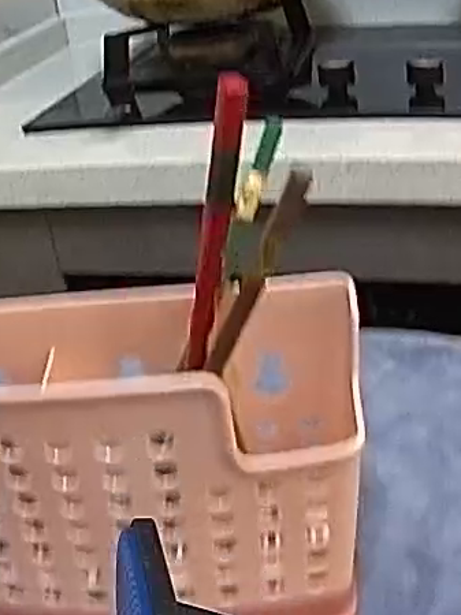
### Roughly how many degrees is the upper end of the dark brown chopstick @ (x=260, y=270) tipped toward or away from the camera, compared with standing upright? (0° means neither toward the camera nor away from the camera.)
4° toward the camera

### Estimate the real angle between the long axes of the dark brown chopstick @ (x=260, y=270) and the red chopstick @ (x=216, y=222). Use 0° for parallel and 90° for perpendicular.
15°

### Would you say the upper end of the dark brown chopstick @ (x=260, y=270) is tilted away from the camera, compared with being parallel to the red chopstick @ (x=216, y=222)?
yes

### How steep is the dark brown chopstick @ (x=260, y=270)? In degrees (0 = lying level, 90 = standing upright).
63°

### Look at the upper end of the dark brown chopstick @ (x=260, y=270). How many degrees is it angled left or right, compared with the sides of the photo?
25° right

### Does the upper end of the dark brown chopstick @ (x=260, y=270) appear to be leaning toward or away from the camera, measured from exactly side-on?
toward the camera

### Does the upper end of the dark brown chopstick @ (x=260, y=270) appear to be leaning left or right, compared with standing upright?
right

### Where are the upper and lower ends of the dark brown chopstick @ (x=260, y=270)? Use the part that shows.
(x=306, y=169) and (x=211, y=371)

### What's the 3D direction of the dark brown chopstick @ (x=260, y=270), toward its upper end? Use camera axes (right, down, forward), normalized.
[0.37, -0.78, -0.50]

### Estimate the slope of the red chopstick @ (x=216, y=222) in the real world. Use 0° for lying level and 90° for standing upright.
74°

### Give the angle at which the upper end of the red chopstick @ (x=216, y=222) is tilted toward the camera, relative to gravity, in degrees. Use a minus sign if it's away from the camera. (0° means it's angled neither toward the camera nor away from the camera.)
10

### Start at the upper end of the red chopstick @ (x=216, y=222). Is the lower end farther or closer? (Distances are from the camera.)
farther

